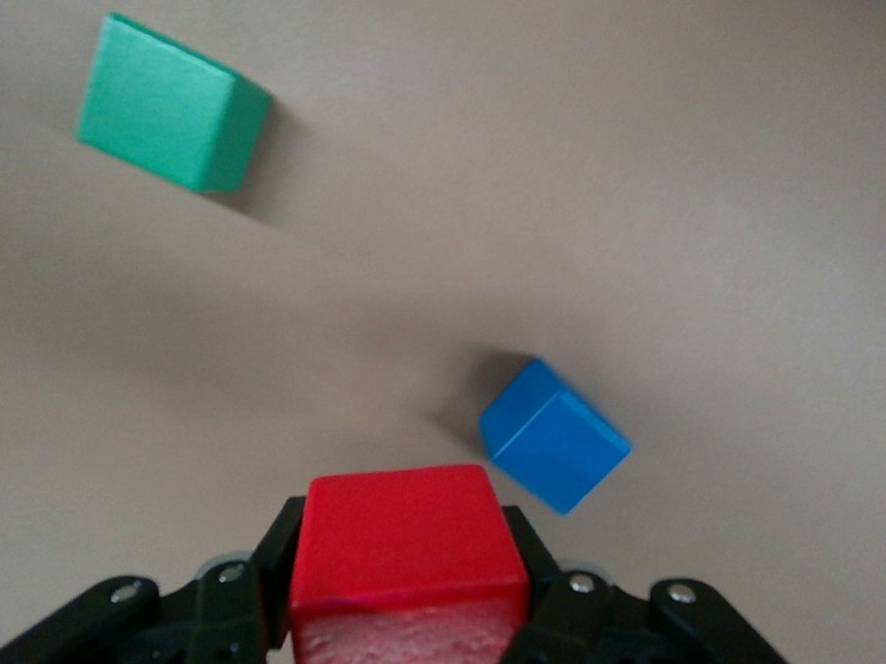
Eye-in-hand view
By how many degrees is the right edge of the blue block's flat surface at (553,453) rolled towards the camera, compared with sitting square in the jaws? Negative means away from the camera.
-2
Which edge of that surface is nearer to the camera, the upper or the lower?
the upper edge
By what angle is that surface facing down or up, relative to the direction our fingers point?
7 deg down
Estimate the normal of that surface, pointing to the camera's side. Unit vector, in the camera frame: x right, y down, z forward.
[0.04, 0.24, -0.97]
